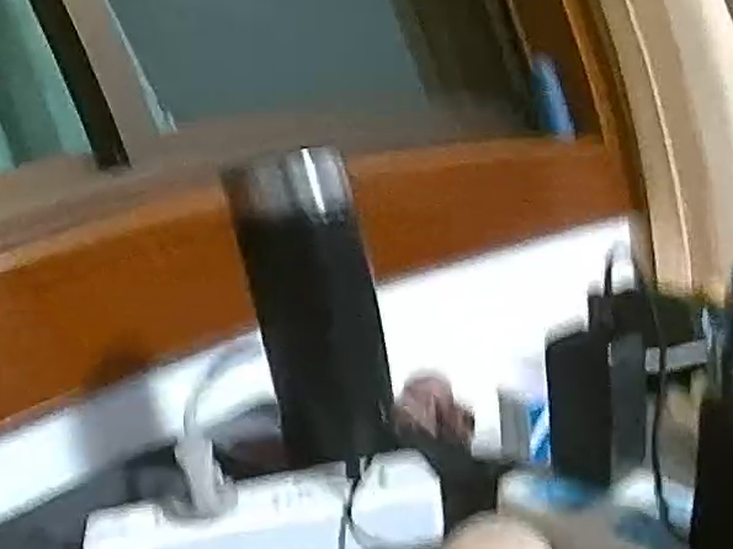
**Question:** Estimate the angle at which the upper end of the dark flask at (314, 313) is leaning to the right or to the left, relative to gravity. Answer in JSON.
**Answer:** {"direction": "none", "degrees": 0}

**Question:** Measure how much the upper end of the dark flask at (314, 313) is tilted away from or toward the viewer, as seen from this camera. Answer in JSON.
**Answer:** {"direction": "toward", "degrees": 10}

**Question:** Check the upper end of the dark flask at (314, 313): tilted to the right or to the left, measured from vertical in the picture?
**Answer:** Left.

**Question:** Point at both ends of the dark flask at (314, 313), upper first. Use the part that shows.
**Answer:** (273, 152) and (342, 478)

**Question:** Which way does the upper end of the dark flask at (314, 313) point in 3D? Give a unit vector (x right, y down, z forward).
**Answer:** [-0.15, -0.98, -0.13]

